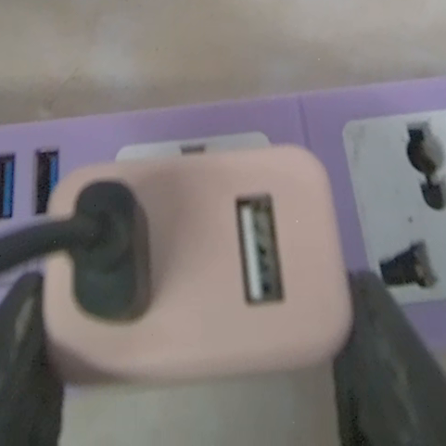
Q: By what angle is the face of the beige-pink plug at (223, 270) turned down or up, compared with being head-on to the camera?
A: Up by 1°
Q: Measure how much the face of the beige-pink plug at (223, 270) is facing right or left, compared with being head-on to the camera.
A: Right by 2°
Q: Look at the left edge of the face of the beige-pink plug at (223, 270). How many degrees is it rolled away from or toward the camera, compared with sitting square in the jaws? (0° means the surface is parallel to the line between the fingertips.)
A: 0°
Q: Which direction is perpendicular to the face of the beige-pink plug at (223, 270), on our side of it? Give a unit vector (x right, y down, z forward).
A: (0.04, -0.07, -1.00)
